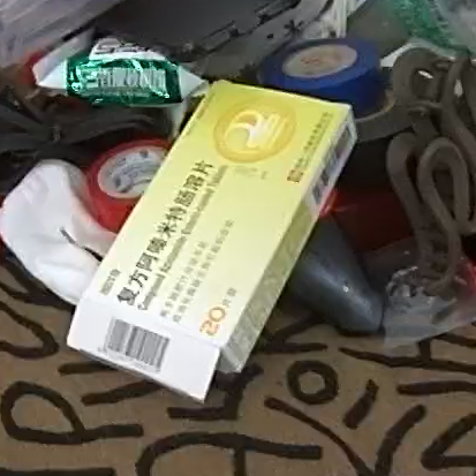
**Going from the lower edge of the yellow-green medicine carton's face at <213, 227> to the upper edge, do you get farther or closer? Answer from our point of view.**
farther

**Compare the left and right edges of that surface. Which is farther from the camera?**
left

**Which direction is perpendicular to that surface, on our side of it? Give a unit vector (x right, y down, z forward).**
(-0.23, -0.54, -0.81)

